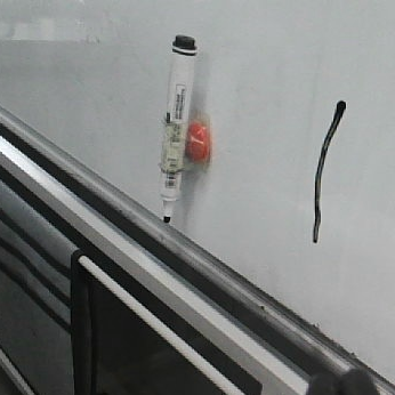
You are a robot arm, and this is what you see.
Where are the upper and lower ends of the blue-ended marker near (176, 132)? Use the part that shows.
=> (187, 36) and (166, 222)
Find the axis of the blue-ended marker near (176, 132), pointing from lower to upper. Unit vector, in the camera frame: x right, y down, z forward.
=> (0.14, -0.88, -0.45)
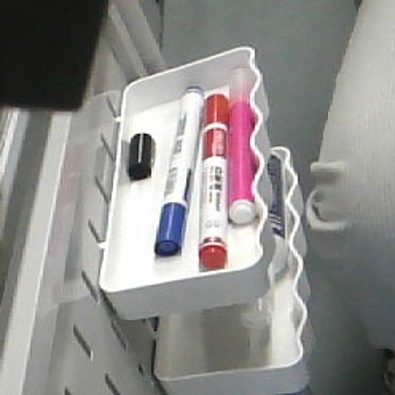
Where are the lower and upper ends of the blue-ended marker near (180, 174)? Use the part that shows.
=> (166, 256) and (195, 86)
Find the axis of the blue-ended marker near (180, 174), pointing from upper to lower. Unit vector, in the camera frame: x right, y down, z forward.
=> (-0.08, 0.69, -0.72)
